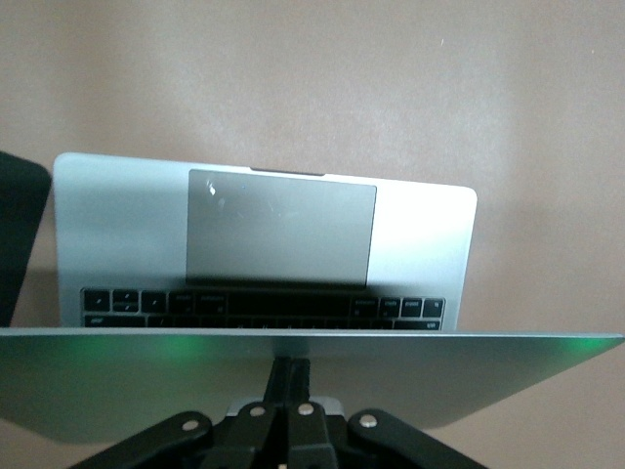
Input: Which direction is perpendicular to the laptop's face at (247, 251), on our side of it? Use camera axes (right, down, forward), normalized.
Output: x=0.17, y=0.16, z=-0.97
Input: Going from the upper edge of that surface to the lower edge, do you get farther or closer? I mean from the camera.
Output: farther
